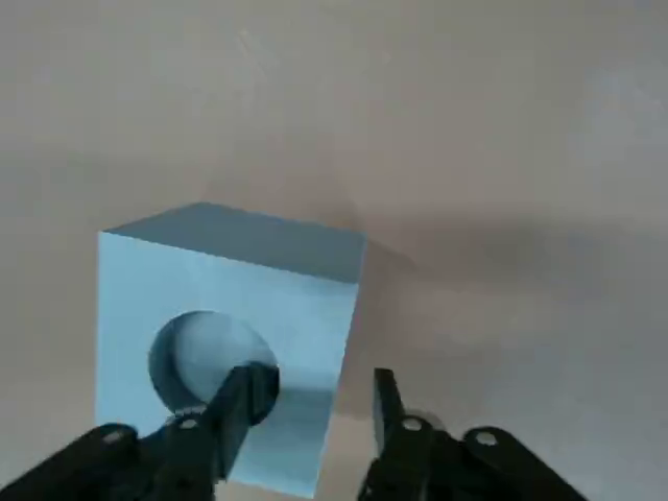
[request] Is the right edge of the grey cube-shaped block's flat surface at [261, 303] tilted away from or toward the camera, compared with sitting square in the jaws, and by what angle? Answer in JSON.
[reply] {"direction": "toward", "degrees": 6}
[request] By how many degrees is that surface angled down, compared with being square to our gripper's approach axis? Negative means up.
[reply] 6
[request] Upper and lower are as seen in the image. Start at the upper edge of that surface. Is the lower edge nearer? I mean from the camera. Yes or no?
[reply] No
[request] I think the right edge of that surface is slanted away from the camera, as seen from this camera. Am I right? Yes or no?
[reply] No
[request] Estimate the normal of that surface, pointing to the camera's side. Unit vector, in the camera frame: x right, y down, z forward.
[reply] x=-0.12, y=0.22, z=-0.97
